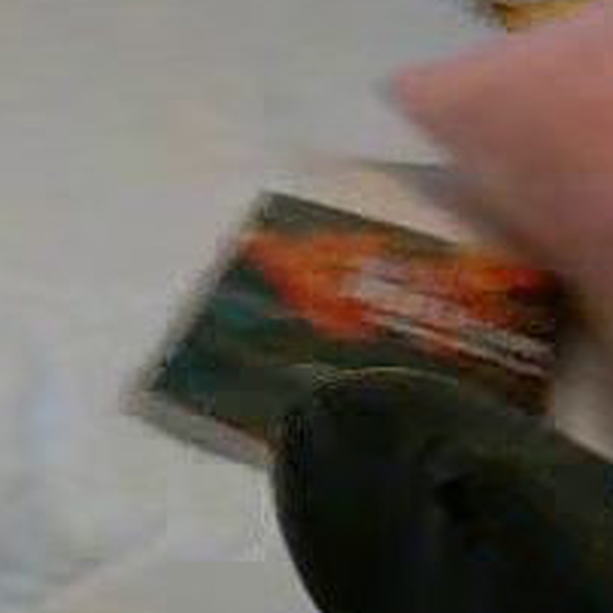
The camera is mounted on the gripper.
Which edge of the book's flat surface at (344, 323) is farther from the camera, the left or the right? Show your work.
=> Normal (right, down, forward): [0.26, -0.83, -0.49]
Result: Right.
